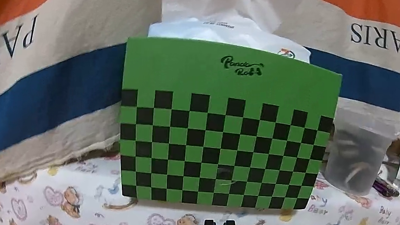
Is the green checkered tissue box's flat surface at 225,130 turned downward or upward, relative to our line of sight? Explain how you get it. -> Normal (right, down, forward): (0.01, 0.17, -0.99)
Result: down
